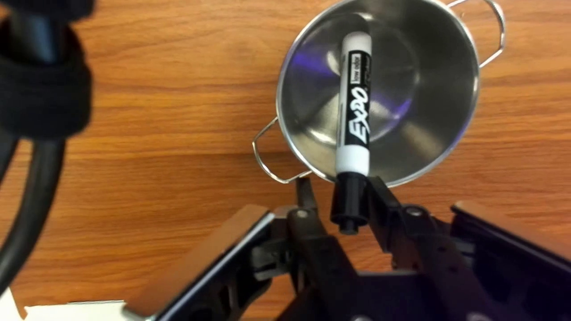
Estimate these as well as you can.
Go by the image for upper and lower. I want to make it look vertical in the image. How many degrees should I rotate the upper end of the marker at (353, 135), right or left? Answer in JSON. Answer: {"turn": "left", "degrees": 3}
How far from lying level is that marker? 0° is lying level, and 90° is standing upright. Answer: 39°
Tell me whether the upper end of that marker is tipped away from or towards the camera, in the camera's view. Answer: away
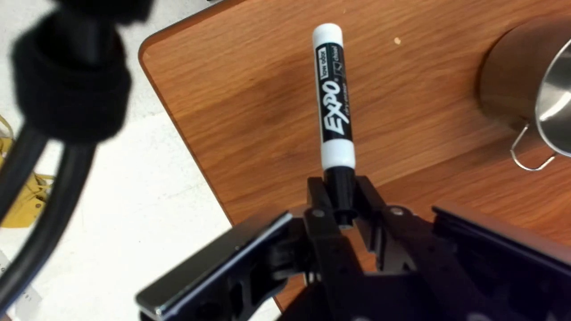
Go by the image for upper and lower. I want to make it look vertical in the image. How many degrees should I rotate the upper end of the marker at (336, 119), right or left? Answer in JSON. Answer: {"turn": "right", "degrees": 4}
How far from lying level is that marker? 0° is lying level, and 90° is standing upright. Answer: 42°
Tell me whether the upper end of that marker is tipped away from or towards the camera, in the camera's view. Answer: away
